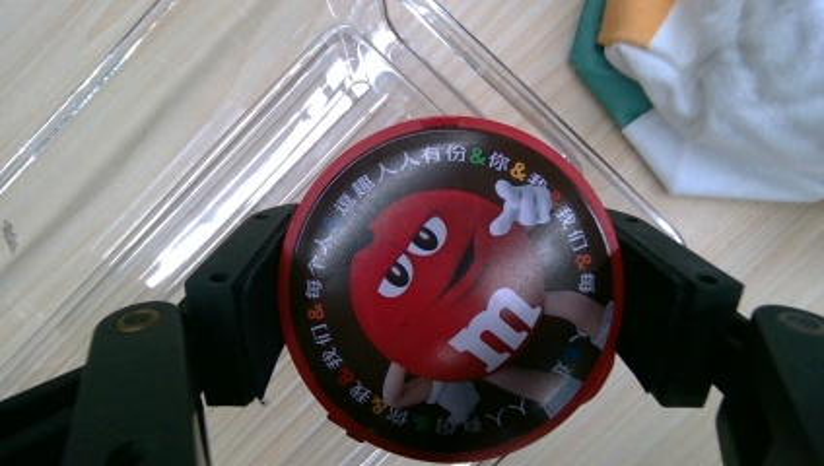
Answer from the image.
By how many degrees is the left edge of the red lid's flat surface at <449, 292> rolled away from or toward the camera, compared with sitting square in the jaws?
away by 1 degree
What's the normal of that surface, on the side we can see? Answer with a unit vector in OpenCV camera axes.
x=-0.02, y=0.05, z=-1.00
